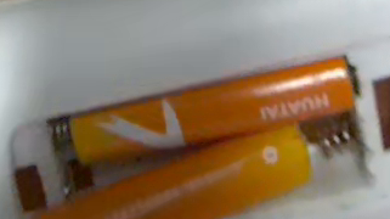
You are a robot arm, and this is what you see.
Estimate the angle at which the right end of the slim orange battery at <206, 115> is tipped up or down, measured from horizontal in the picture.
up by 13°
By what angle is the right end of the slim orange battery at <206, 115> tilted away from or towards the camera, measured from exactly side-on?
0°
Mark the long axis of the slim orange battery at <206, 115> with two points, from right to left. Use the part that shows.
<353, 81> and <59, 148>
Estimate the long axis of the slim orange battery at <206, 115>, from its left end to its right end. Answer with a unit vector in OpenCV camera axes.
(0.98, -0.21, -0.02)
